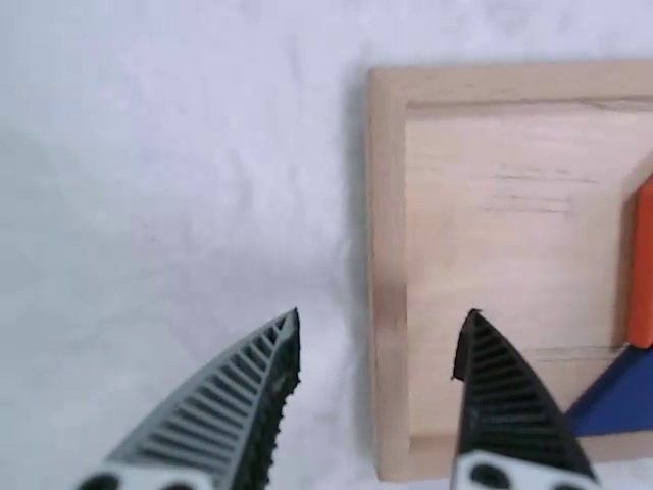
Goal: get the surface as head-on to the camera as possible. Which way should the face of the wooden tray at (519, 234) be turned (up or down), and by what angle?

turn it up by 6°

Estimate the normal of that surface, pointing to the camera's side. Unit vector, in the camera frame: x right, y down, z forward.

x=0.07, y=0.11, z=-0.99

